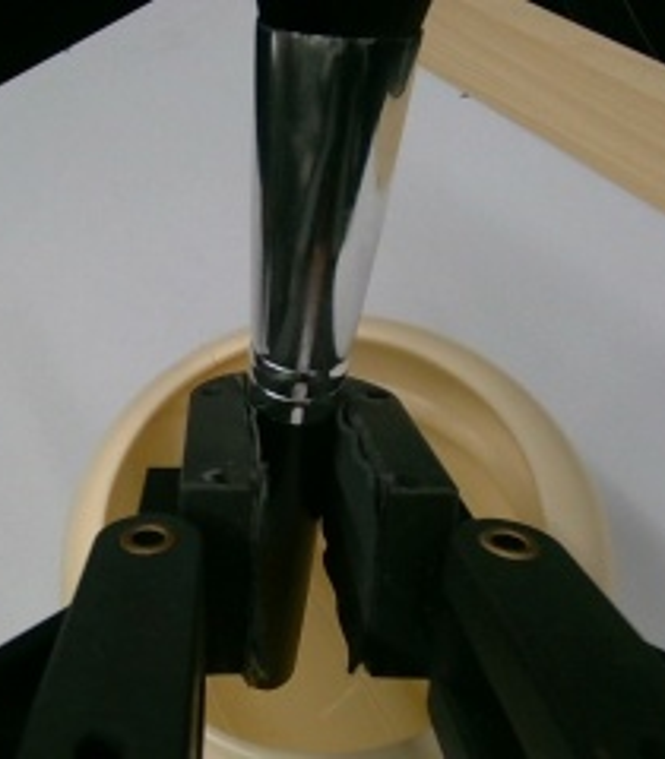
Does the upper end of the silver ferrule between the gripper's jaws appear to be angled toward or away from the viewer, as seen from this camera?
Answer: Toward.
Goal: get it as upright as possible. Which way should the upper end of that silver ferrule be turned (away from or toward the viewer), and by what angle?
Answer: Turn it toward the viewer by 16°.
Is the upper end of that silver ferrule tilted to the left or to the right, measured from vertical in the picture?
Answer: Right.
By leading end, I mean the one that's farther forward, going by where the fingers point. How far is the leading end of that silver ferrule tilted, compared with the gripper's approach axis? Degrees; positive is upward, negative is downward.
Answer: -66
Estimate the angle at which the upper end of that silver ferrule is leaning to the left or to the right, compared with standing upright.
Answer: Right by 15°.
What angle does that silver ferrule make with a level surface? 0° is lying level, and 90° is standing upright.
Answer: 69°.
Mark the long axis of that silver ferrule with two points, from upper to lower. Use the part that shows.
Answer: [345, 29] and [288, 420]
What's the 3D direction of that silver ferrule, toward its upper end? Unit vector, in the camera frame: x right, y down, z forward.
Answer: (0.14, -0.74, -0.65)
